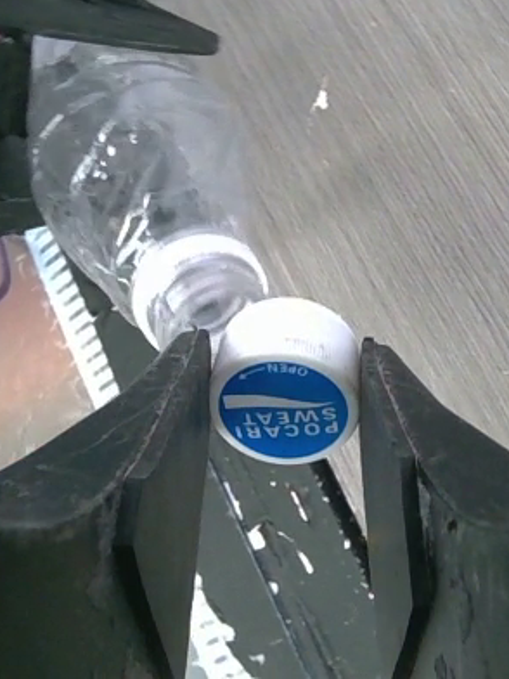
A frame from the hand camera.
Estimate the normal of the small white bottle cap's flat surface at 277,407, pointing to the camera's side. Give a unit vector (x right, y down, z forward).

(-0.10, 0.55, -0.83)

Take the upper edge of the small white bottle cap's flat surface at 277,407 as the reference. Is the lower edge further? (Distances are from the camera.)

Yes.

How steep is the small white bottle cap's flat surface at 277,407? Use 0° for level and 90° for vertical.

37°.

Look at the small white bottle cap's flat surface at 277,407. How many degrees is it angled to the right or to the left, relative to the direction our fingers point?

Left by 3°.

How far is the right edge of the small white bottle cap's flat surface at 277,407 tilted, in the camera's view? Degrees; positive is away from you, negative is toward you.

-6

